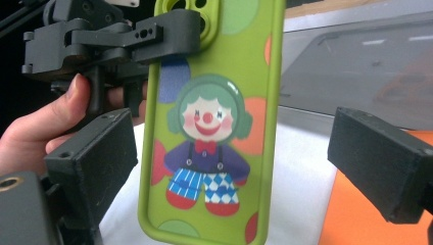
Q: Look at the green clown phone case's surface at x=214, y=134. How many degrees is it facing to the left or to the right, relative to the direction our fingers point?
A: 18° left
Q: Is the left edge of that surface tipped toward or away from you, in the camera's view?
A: Away
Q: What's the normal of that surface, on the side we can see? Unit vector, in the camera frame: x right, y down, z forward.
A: [-0.28, -0.02, -0.96]
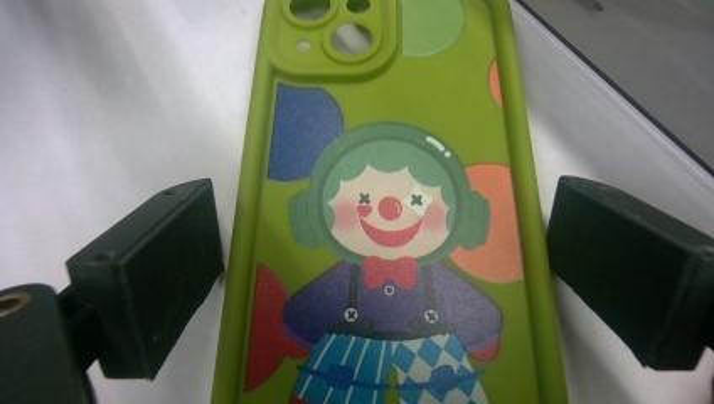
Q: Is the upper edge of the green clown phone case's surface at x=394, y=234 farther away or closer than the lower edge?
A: Farther away
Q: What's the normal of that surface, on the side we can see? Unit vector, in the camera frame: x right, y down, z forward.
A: [-0.02, -0.33, -0.94]
